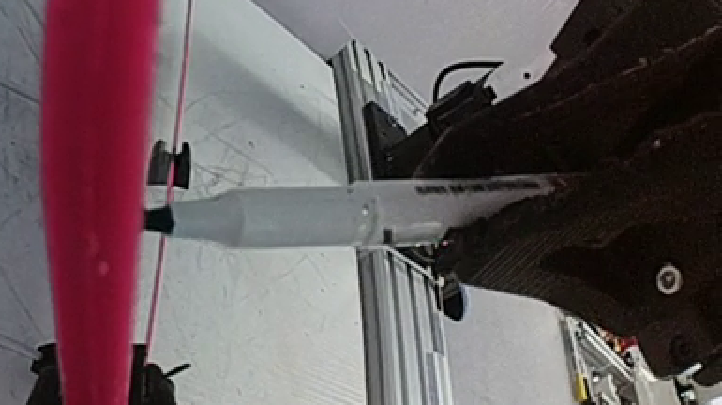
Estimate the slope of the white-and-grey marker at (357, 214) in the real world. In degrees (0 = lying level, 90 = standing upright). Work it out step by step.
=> Ends: right (568, 189); left (147, 226)
Axis, left to right (right, down, forward): (0.84, -0.05, 0.55)
Up: (0.77, -0.48, -0.42)
Result: 26 deg
